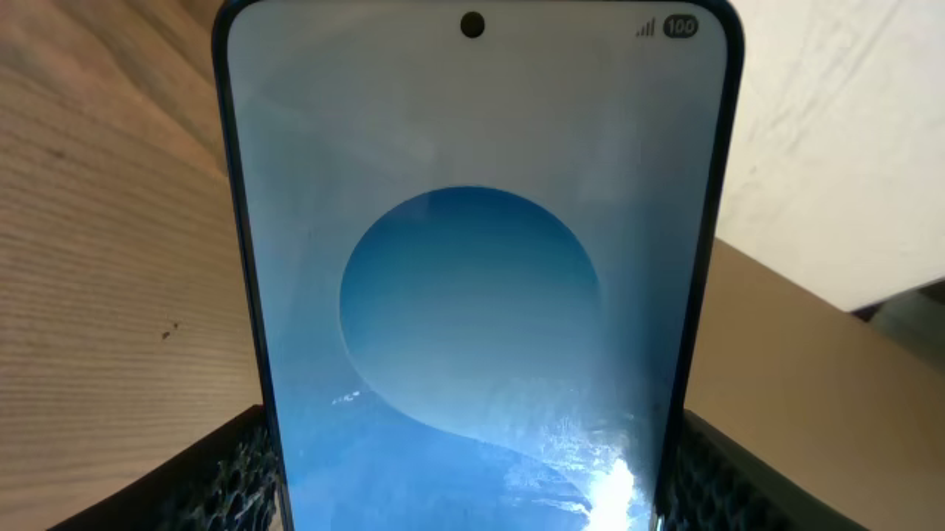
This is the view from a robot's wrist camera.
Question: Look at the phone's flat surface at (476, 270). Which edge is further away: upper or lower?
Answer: Lower

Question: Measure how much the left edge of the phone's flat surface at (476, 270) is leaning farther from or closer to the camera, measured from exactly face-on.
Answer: 3° farther

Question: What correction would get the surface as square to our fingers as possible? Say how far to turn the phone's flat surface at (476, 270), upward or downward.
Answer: Turn it 8° down

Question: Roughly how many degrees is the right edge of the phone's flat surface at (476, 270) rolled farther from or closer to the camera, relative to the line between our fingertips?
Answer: 2° closer

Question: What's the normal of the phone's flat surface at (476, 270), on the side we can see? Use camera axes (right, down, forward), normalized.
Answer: x=-0.05, y=0.31, z=-0.95

